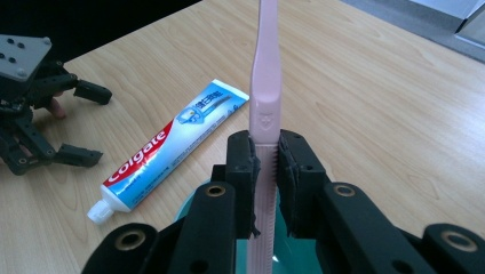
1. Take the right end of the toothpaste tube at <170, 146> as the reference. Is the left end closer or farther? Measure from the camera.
Closer
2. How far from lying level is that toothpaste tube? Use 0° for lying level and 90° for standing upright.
5 deg
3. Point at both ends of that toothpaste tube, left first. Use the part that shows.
<94, 222> and <236, 83>
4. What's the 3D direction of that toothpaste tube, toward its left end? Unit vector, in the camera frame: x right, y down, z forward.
(-0.56, 0.67, -0.49)
